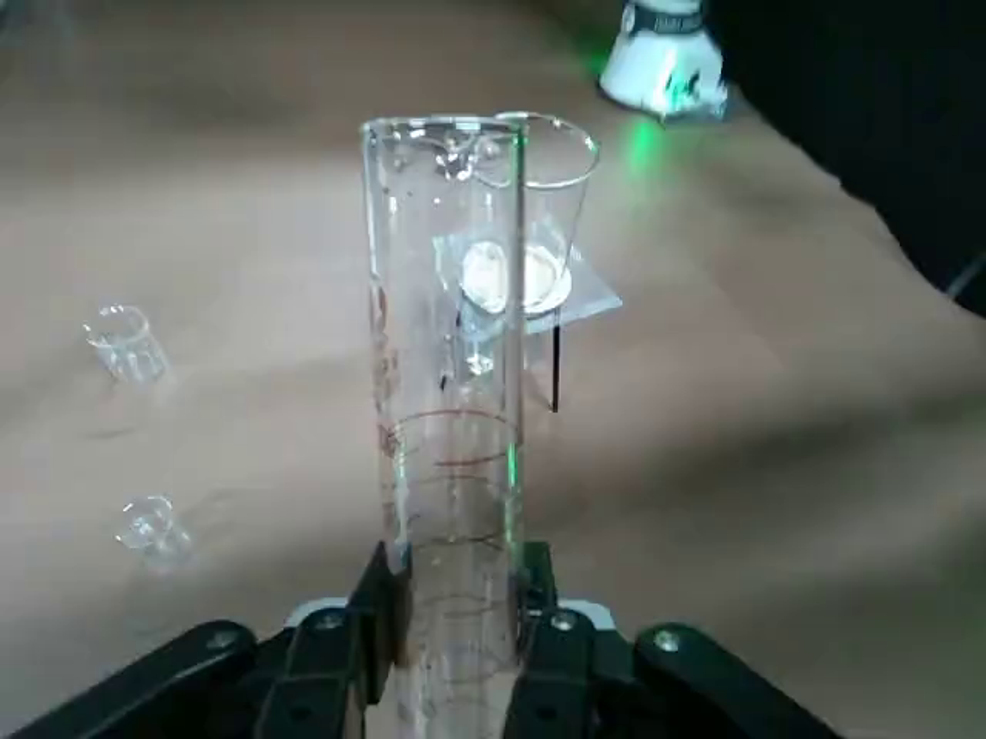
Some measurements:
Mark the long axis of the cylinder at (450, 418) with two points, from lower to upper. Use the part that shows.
(466, 738) and (436, 117)
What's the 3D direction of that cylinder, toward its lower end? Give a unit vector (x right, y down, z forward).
x=0.03, y=0.97, z=0.22
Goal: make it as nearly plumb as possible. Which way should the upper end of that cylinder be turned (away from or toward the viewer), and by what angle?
Turn it toward the viewer by 37°.
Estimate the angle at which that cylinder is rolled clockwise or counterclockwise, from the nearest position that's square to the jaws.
CCW by 1°.
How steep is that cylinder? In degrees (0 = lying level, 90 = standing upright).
52°.
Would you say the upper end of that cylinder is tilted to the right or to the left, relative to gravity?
Left.
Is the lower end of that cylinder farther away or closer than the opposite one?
Farther away.
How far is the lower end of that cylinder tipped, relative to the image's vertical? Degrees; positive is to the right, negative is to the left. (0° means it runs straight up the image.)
3
